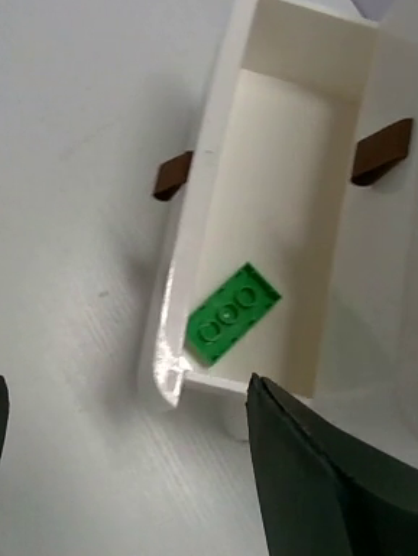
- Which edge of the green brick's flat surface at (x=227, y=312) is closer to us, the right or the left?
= The left edge
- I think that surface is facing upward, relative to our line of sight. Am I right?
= Yes
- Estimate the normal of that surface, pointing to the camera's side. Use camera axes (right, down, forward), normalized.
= x=0.25, y=-0.27, z=-0.93
